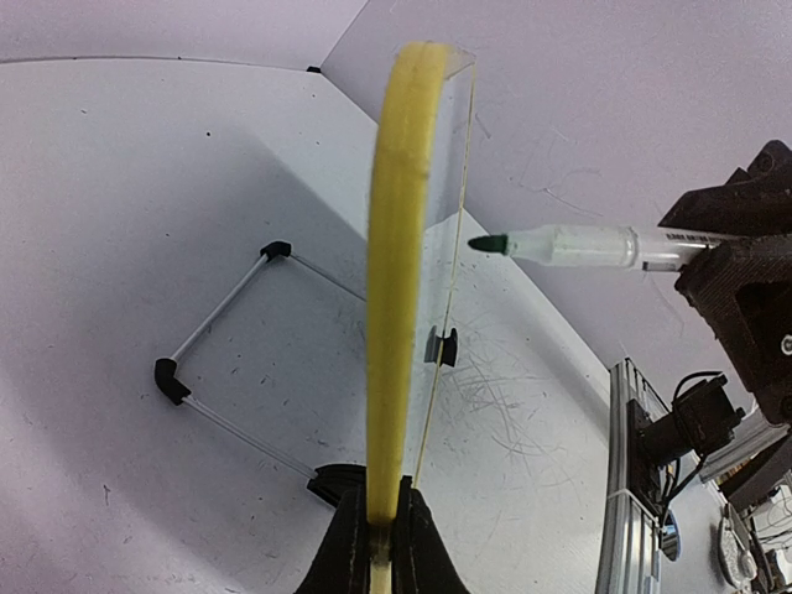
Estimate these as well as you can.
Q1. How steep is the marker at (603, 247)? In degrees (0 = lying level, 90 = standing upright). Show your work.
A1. Ends: left (468, 246); right (739, 251)
Axis, right to left (right, down, forward): (-1.00, 0.02, -0.07)
Up: (0.59, -0.60, -0.54)
Result: 34°

